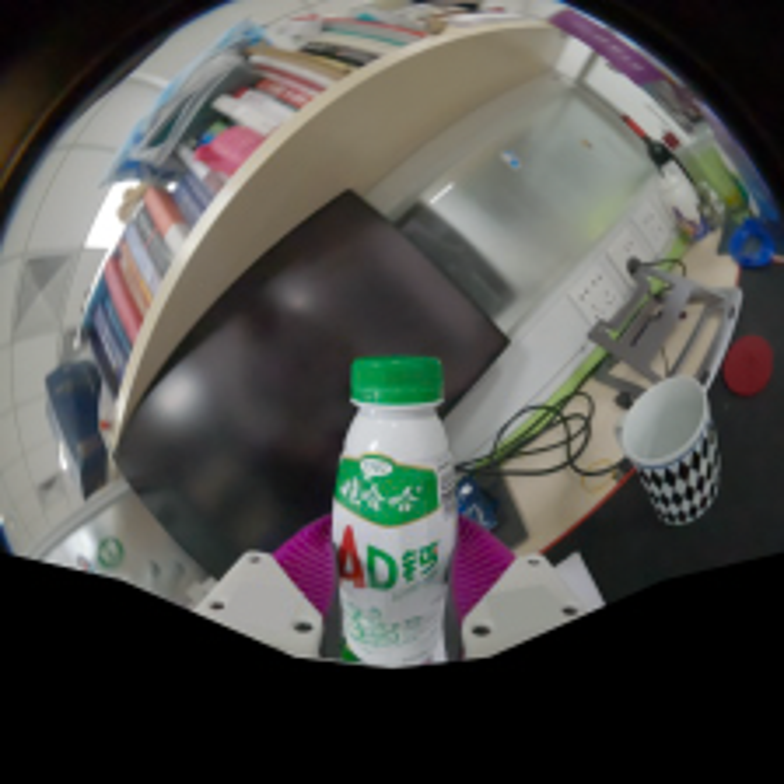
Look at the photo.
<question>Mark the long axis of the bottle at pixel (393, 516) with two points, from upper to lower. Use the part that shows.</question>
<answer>(394, 357) and (392, 666)</answer>
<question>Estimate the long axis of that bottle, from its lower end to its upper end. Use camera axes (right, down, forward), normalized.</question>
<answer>(0.01, -1.00, 0.01)</answer>
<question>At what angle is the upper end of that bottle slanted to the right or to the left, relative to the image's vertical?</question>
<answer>0 degrees</answer>
